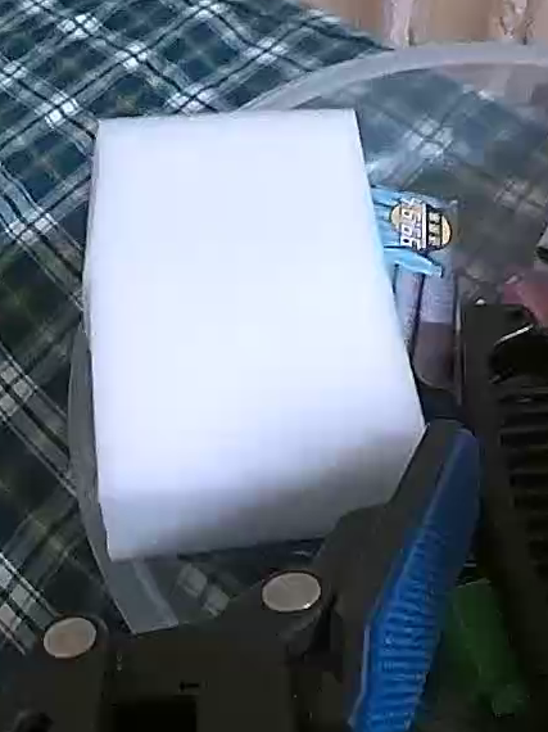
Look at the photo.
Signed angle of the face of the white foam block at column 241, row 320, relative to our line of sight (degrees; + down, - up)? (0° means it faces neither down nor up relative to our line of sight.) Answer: -31
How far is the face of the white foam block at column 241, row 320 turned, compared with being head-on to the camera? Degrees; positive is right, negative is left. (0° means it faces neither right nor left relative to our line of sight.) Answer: -1
